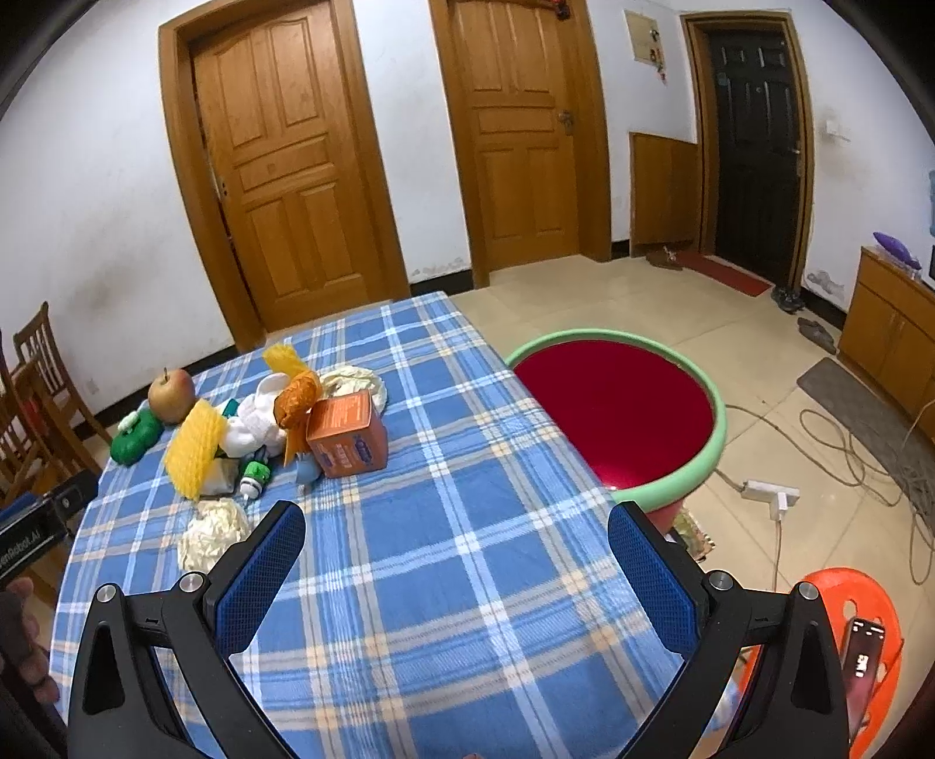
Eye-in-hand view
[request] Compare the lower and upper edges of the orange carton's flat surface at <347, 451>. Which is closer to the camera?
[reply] The upper edge
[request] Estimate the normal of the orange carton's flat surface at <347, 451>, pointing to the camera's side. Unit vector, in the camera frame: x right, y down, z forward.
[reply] x=0.24, y=0.52, z=-0.82
